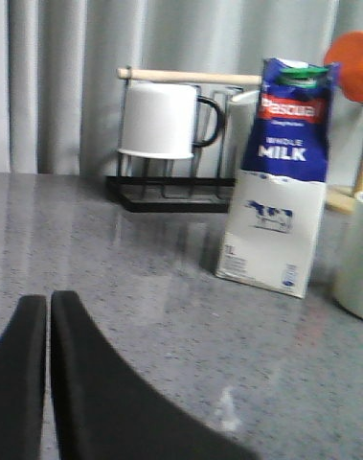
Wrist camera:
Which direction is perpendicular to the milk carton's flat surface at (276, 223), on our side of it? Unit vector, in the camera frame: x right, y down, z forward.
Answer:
x=-0.19, y=0.35, z=-0.92
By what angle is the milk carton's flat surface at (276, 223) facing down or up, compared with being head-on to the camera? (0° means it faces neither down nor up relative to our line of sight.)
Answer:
down by 20°
